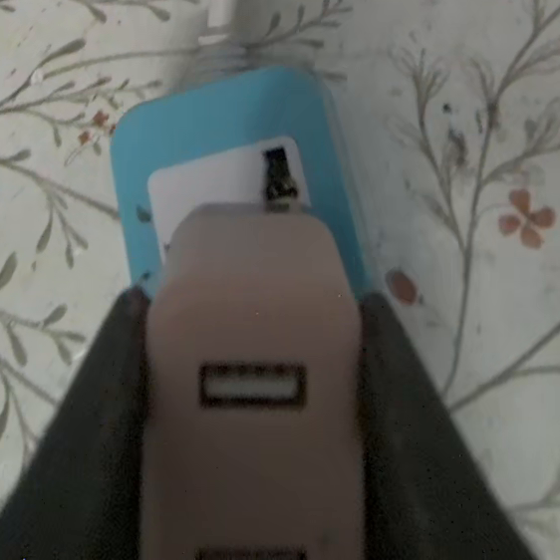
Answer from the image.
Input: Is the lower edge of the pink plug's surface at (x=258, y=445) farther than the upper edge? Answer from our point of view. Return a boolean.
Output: True
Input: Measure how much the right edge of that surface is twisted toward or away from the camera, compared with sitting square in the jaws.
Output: 0°
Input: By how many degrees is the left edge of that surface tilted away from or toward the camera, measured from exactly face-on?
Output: 0°
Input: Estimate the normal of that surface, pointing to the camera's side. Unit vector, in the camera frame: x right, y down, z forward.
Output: x=0.04, y=0.24, z=-0.97
